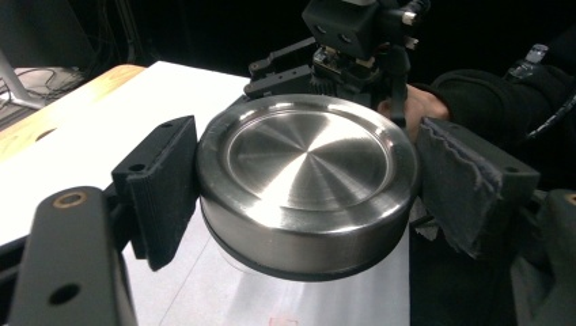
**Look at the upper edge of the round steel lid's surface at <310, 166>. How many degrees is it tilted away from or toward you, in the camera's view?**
away by 45 deg

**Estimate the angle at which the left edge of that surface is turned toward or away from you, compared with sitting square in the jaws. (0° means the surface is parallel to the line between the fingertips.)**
0 deg

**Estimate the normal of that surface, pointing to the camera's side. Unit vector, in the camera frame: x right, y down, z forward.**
(0.00, -0.71, -0.71)

